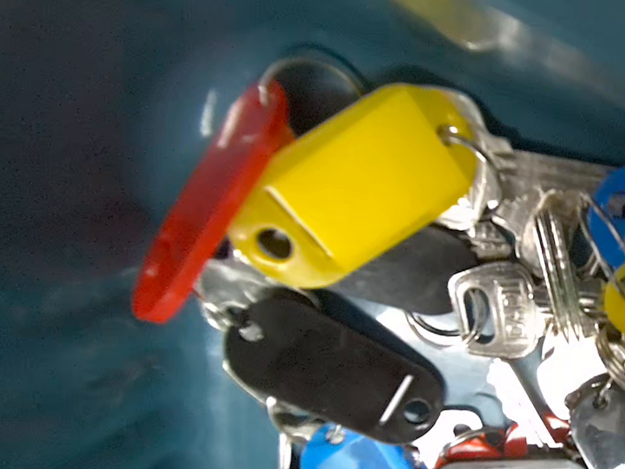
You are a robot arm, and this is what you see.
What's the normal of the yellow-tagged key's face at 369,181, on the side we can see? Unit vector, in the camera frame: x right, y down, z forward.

(-0.29, 0.12, -0.95)

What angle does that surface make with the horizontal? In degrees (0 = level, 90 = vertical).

11 degrees

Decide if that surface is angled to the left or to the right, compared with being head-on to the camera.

left

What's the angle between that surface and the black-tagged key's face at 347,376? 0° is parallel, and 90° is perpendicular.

11 degrees

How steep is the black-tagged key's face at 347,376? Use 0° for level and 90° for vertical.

22 degrees

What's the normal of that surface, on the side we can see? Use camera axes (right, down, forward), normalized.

(-0.14, 0.00, -0.99)

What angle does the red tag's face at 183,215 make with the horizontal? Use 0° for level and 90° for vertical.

48 degrees

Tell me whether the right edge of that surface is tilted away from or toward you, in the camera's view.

toward

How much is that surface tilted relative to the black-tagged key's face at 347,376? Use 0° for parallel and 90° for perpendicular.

53 degrees

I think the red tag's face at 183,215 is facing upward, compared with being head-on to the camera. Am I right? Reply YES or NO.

YES

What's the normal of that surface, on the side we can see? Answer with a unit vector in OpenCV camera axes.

(-0.80, -0.35, -0.49)

